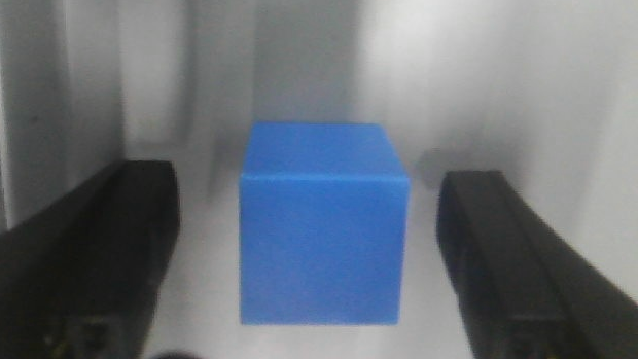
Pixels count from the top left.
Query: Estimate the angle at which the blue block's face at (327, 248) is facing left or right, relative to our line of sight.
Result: Right by 6 deg
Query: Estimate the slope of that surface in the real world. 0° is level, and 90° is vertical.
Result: 6 deg
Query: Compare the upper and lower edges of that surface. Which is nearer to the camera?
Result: The upper edge
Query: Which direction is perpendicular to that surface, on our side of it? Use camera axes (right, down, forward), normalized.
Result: (0.09, 0.33, -0.94)
